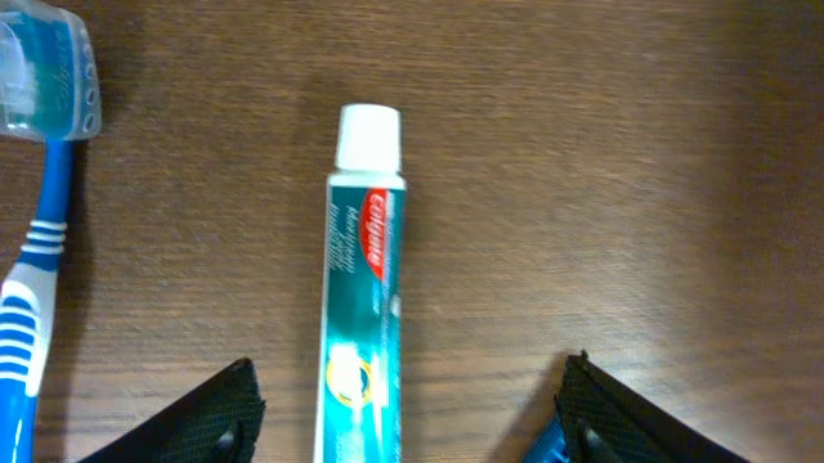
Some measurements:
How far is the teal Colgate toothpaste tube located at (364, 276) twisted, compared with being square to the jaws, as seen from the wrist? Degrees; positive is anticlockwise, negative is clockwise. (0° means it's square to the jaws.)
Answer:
-3
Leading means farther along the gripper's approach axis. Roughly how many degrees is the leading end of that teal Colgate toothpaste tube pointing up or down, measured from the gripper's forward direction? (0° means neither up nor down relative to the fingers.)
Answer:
up by 67°
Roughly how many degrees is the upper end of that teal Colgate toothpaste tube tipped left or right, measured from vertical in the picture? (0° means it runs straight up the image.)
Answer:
right by 3°
